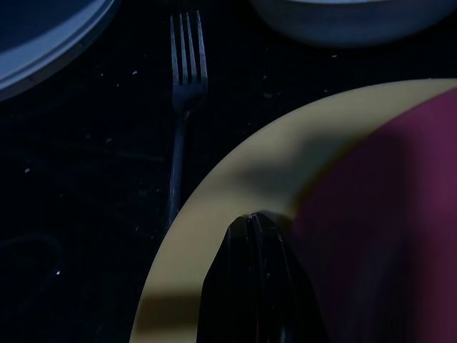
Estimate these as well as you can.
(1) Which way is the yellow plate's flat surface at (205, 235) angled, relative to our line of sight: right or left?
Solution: left
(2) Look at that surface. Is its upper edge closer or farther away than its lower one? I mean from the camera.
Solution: farther away
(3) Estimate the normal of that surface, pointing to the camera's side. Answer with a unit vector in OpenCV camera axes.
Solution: x=-0.14, y=-0.40, z=-0.91
